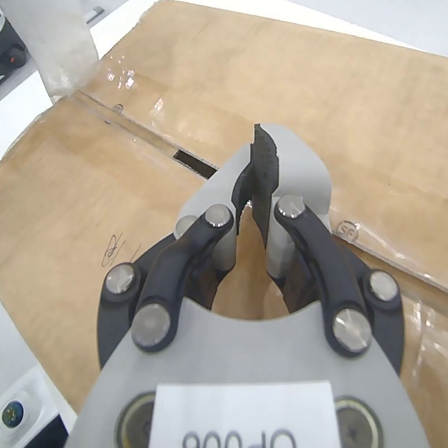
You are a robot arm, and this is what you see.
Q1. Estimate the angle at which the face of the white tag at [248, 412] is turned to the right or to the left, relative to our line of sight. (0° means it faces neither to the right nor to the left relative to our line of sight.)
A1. 0°.

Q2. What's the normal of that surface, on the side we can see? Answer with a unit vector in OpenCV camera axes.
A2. x=-0.07, y=-0.57, z=-0.82

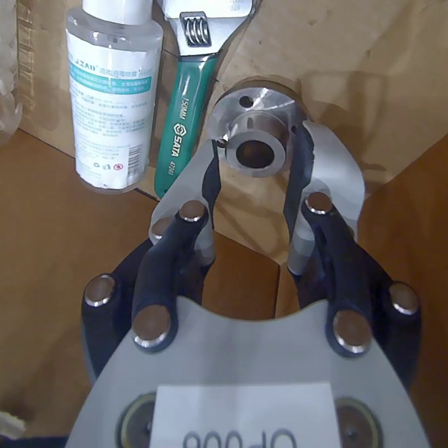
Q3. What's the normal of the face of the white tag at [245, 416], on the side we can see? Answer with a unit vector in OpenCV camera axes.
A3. x=-0.10, y=-0.45, z=-0.89

